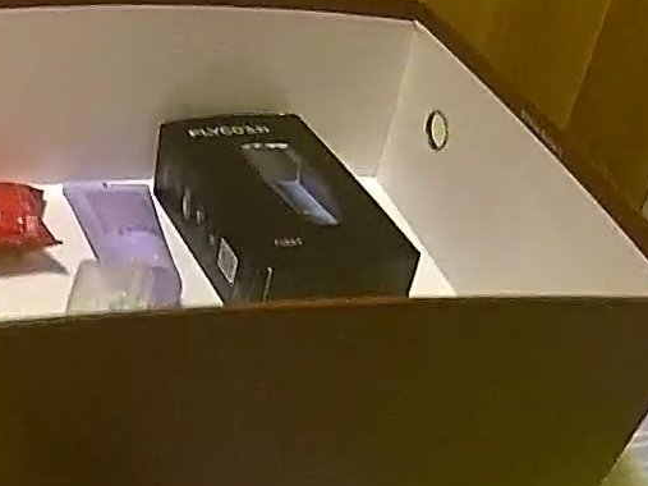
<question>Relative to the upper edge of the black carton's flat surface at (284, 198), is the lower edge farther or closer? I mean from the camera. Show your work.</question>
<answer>Normal (right, down, forward): (0.23, -0.79, -0.56)
Result: closer</answer>
